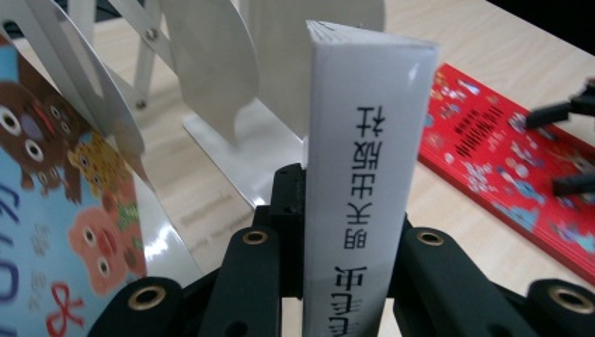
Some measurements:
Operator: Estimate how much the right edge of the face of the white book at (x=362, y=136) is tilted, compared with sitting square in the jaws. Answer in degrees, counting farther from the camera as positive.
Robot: 1
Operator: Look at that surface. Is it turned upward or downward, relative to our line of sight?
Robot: down
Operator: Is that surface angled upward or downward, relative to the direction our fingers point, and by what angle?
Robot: down by 10°
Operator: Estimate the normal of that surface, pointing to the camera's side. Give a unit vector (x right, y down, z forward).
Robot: [0.01, 0.46, -0.89]
